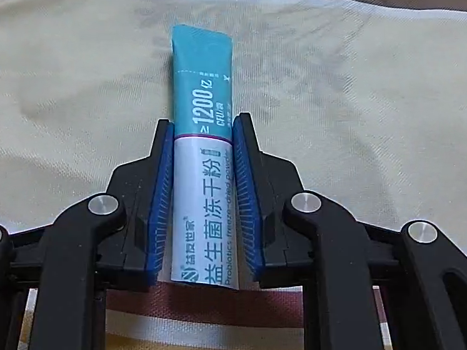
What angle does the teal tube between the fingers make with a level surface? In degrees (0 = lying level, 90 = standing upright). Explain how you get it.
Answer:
Ends: upper [203, 25]; lower [205, 288]
Axis, lower to upper (right, down, forward): [-0.05, -0.93, 0.37]
Up: [0.05, -0.29, -0.95]
Result: 5 degrees.
